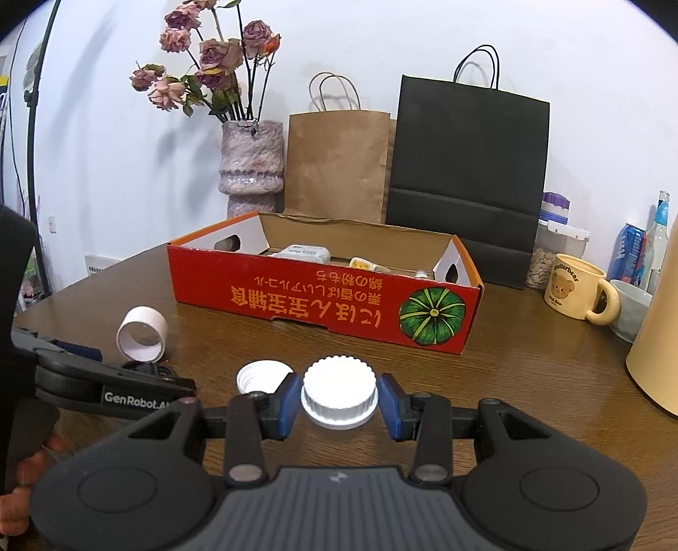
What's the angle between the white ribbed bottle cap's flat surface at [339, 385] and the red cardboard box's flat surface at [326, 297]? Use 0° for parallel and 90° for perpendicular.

84 degrees.

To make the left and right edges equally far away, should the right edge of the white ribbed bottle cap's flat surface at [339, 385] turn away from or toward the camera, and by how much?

Turn it away from the camera by 1 degree.

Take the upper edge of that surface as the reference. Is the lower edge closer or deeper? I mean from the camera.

Closer.

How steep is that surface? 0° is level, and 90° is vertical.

9 degrees.

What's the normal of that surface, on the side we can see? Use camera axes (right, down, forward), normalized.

(-0.01, -0.88, -0.48)

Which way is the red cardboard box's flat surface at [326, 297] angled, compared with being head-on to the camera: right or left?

Left.

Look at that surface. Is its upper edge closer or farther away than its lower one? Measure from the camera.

Closer.

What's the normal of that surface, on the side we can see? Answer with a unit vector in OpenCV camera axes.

(-0.24, 0.38, -0.90)

